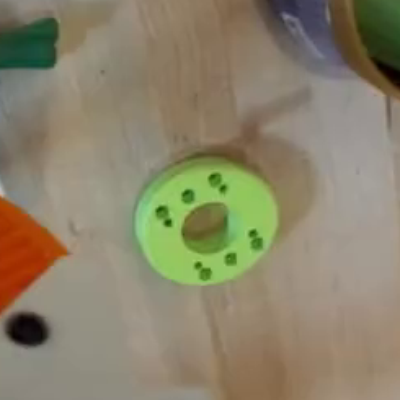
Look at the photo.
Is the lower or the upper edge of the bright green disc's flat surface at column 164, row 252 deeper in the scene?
The lower edge
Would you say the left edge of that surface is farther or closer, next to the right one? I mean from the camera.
Closer
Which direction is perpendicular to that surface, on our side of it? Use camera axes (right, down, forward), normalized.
[0.34, 0.37, -0.86]
